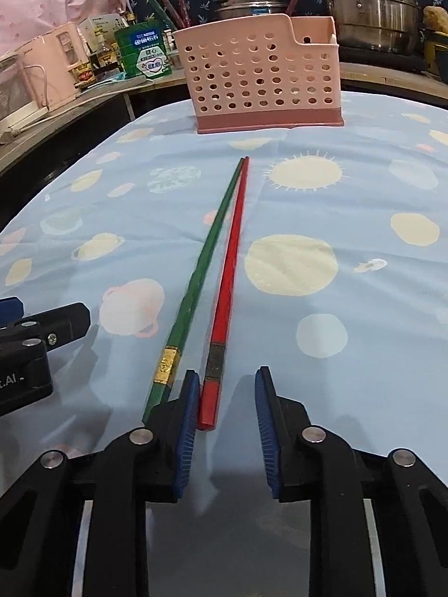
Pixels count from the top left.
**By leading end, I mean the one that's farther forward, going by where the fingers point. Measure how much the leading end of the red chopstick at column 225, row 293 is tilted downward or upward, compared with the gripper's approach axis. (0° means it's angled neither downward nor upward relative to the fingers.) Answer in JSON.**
{"direction": "up", "degrees": 39}

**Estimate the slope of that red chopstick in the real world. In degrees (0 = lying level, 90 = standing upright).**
0 deg

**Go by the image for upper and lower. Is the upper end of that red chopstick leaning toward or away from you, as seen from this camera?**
away

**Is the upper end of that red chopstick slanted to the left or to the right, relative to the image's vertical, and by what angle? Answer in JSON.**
{"direction": "right", "degrees": 9}

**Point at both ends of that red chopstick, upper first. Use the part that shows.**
column 246, row 157 and column 205, row 430

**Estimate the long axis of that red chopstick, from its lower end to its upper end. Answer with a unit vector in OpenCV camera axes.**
(0.12, -0.78, 0.61)

